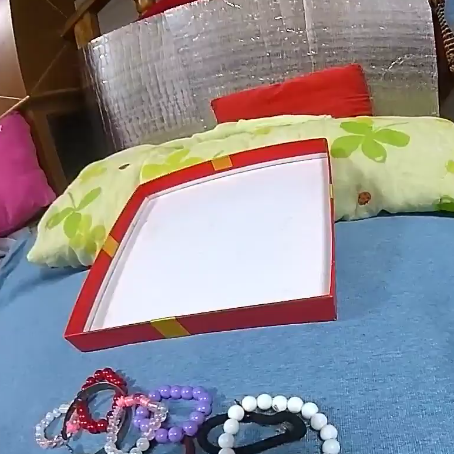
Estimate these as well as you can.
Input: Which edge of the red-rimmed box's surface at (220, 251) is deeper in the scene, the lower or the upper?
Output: upper
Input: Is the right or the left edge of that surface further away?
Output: left
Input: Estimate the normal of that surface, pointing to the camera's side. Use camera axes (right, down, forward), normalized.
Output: x=-0.34, y=-0.74, z=-0.58
